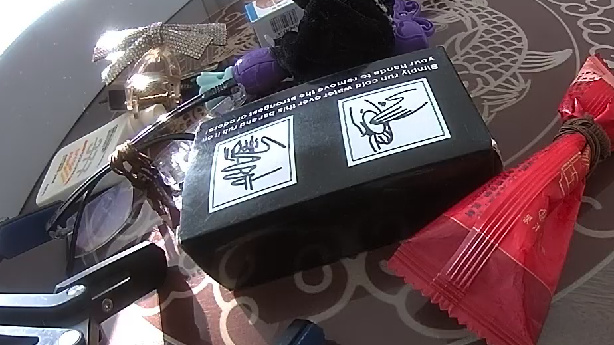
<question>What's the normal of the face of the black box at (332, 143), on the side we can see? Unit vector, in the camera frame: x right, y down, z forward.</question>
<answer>[-0.34, -0.62, -0.71]</answer>
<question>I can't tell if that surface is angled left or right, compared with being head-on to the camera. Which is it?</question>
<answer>Left.</answer>
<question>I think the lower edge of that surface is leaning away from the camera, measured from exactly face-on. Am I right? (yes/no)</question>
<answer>No.</answer>
